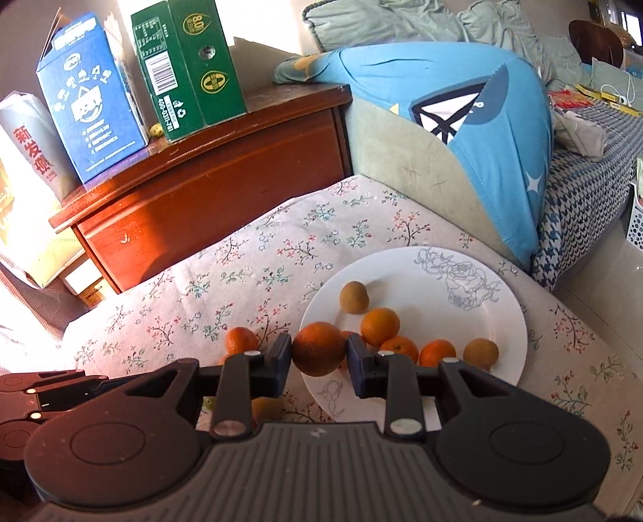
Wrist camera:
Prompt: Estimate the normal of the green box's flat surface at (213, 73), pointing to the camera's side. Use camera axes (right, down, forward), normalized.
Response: [0.39, 0.53, -0.75]

